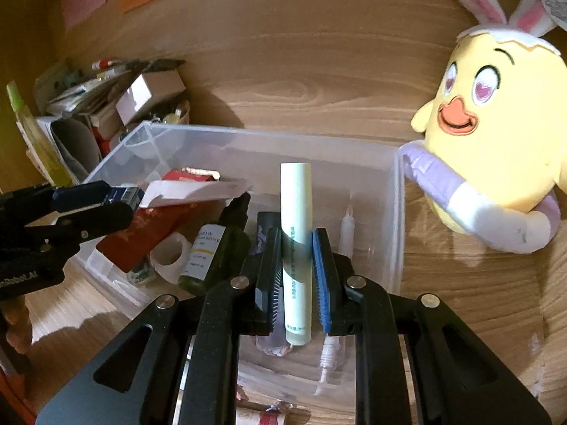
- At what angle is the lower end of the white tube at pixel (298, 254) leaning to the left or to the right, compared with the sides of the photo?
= 0 degrees
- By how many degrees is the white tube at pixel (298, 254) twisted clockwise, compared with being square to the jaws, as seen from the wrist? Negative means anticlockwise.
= -1
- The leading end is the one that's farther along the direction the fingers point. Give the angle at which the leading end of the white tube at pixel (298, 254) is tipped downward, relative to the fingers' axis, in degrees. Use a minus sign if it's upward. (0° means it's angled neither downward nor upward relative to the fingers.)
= -68
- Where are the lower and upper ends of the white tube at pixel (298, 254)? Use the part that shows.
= (298, 345) and (297, 163)
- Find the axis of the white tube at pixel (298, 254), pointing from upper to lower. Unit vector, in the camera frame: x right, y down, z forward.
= (0.01, 1.00, 0.02)
